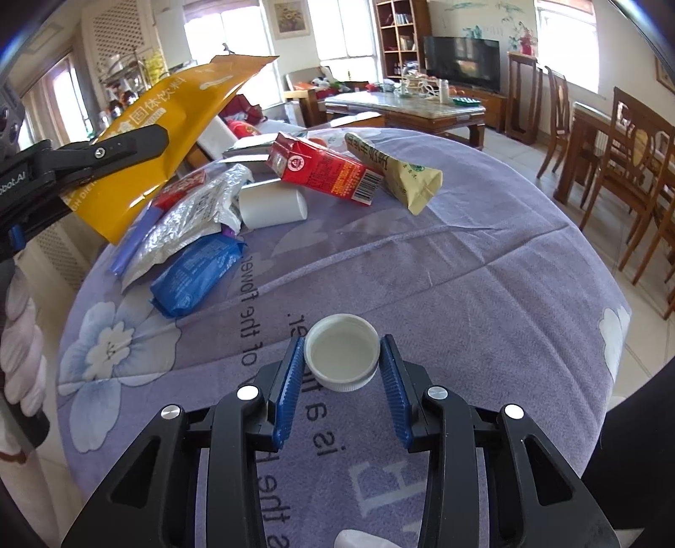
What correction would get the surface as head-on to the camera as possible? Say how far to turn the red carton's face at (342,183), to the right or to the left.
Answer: turn it 31 degrees to the left
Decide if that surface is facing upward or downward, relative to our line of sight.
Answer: downward
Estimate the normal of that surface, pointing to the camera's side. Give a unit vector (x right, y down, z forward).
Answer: [0.47, 0.61, -0.64]
